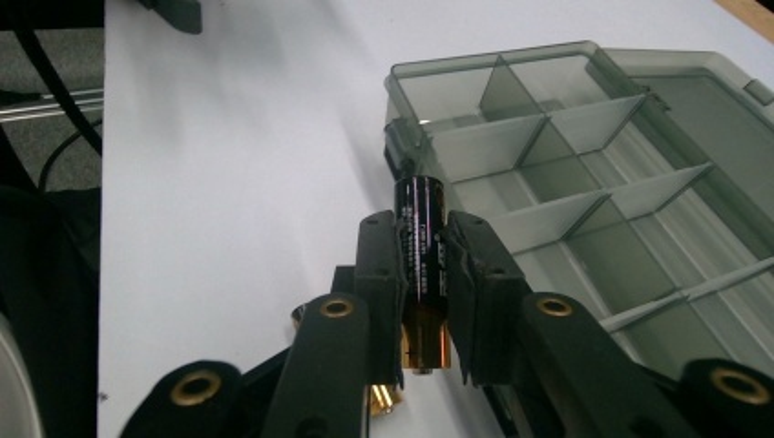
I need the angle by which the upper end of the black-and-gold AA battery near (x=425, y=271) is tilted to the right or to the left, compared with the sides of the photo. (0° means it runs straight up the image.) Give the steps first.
Ends: upper (x=421, y=175); lower (x=429, y=373)
Result: 2 deg to the left
